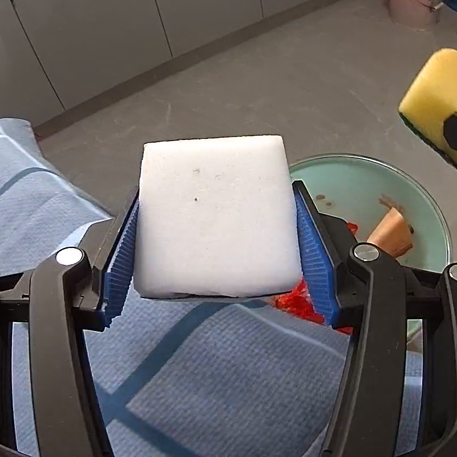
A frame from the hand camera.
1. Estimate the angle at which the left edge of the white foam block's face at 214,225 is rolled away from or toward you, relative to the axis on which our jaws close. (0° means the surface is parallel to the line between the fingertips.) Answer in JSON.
{"direction": "away", "degrees": 2}
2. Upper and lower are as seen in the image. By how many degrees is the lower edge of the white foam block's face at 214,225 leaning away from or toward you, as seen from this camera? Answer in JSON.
{"direction": "toward", "degrees": 19}
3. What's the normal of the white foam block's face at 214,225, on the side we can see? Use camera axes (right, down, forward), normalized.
[0.02, -0.32, -0.95]
